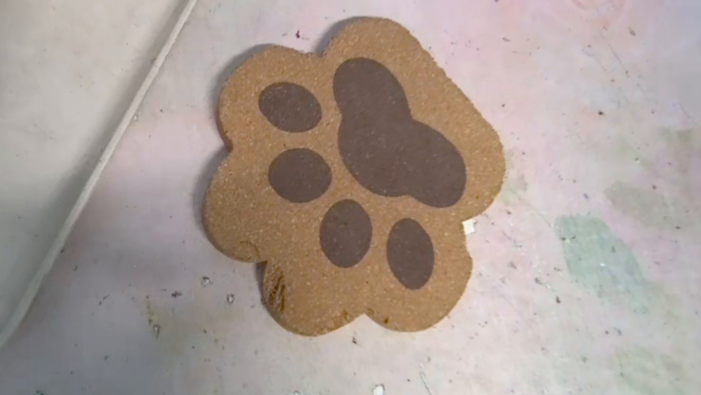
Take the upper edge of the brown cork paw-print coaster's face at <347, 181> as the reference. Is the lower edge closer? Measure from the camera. yes
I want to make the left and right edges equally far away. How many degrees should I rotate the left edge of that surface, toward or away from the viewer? turn it away from the viewer by 24 degrees
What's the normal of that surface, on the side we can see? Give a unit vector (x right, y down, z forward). x=0.40, y=-0.21, z=-0.89
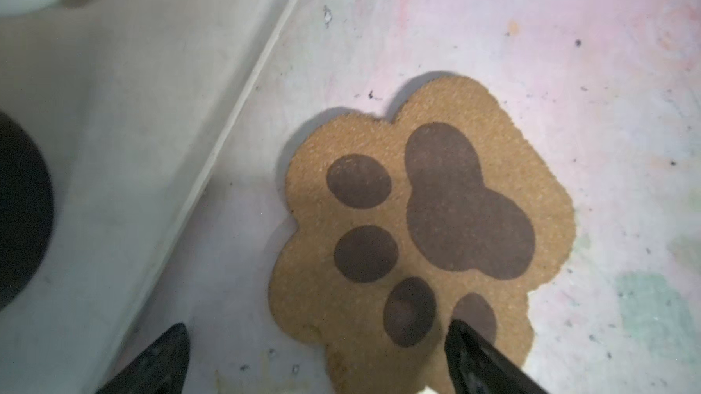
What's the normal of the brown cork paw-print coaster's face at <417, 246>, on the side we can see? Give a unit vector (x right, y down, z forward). x=0.22, y=0.03, z=-0.97
